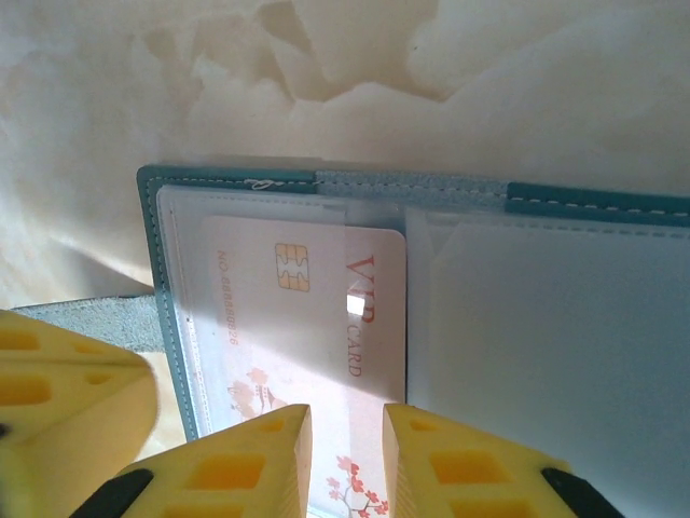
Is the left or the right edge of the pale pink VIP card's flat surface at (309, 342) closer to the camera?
The right edge.

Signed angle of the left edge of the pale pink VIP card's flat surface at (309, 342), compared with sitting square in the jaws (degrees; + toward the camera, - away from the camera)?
-27

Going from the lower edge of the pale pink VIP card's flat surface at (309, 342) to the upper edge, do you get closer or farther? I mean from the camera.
Closer.

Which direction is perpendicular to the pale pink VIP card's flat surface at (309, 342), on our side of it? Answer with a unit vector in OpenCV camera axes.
[-0.44, 0.27, -0.85]

